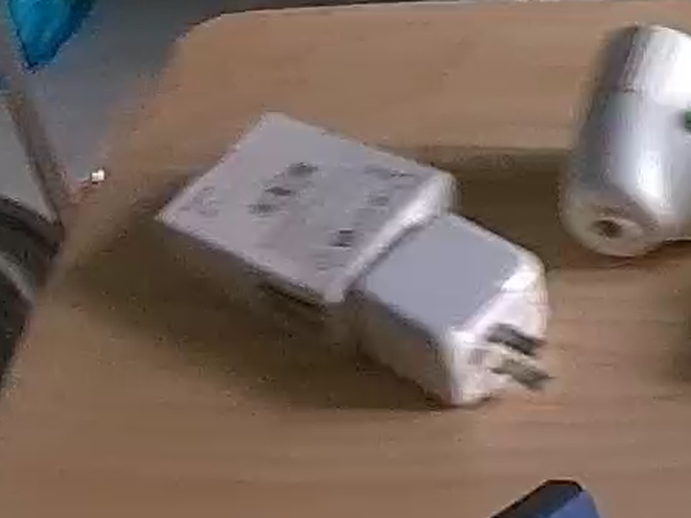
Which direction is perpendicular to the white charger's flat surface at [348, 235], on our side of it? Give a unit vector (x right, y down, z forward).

(-0.27, -0.71, -0.65)

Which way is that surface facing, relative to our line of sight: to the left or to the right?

left

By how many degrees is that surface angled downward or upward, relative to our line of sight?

up by 49°

